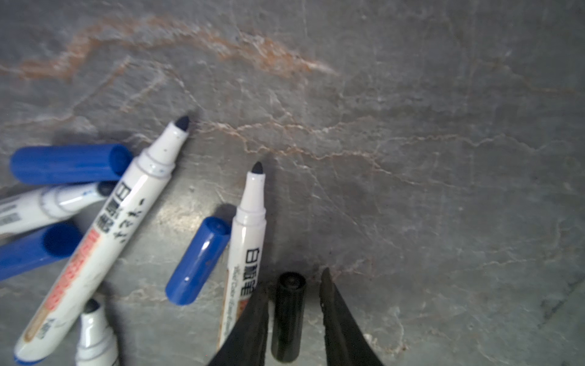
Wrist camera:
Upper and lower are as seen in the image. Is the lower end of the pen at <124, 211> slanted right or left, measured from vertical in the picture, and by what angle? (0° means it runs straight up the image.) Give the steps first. Ends: lower <26, 364>; upper <185, 115>
Result: left by 33 degrees
